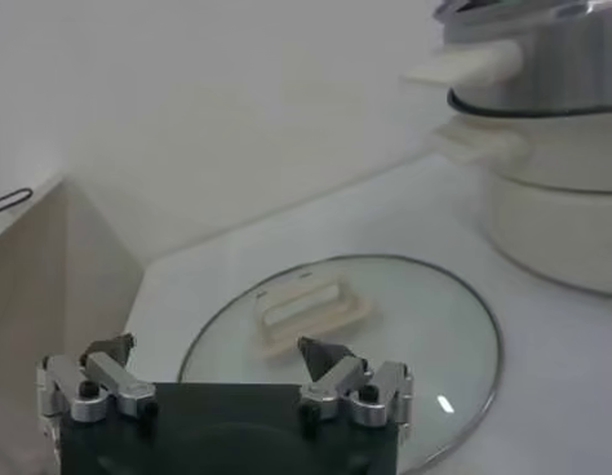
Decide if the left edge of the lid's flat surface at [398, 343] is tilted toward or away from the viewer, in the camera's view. away from the viewer
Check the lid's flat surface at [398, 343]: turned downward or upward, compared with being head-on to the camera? upward
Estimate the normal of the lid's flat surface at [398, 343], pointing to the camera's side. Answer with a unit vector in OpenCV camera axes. (-0.29, -0.83, -0.47)
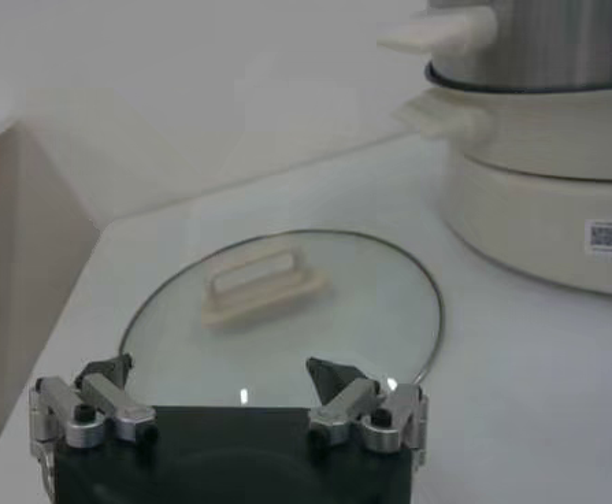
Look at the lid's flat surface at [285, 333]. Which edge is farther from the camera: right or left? the left edge
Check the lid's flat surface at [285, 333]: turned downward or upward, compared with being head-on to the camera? upward
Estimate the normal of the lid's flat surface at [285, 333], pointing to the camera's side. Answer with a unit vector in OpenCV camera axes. (-0.18, -0.82, -0.55)
